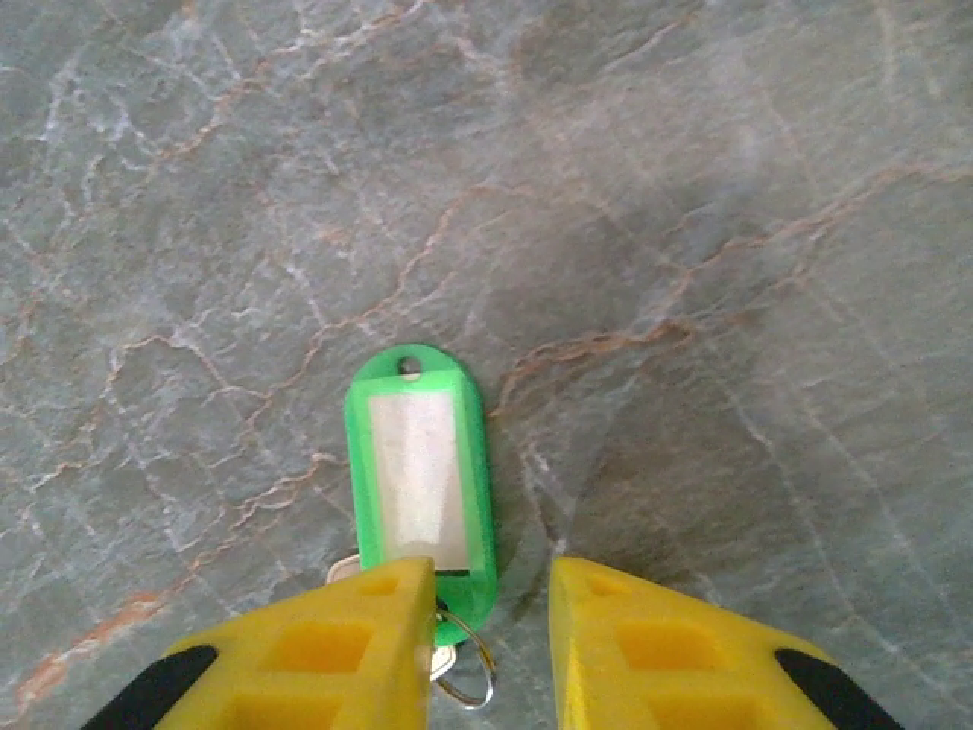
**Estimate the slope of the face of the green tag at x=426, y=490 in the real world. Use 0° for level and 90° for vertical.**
3°

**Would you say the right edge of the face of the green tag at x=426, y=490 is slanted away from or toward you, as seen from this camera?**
toward me

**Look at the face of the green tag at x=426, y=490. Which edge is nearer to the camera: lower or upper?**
the upper edge

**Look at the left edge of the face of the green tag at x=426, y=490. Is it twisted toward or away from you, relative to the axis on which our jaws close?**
away from me

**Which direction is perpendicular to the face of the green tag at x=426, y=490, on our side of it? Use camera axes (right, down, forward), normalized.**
[-0.23, 0.15, -0.96]

